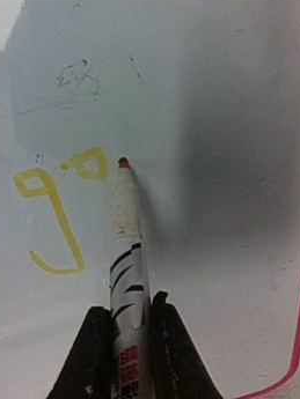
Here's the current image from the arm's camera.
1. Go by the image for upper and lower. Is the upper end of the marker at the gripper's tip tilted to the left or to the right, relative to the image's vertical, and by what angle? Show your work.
Ends: upper <126, 157>; lower <131, 398>
Result: Left by 1 deg
